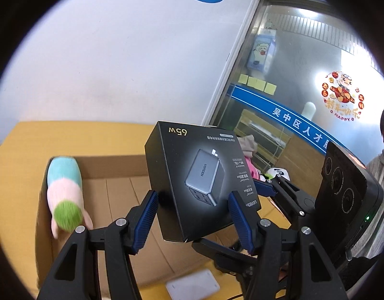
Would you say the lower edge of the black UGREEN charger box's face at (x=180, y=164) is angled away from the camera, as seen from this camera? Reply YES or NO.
NO
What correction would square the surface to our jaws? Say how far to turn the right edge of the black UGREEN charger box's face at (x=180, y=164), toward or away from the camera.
Turn it toward the camera by 24°.
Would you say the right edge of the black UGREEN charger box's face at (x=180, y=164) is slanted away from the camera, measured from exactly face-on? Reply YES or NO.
YES
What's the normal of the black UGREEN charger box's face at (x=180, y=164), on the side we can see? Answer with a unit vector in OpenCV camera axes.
x=0.41, y=-0.44, z=-0.80
